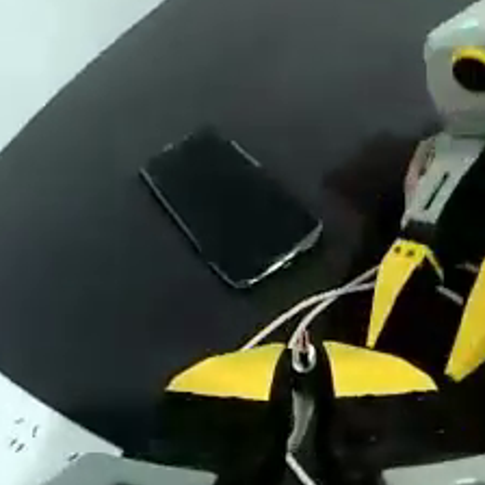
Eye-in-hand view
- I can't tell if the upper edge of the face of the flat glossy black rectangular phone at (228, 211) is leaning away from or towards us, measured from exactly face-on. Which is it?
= away
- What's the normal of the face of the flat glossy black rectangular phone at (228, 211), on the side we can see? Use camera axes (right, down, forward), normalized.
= (-0.24, -0.60, -0.76)
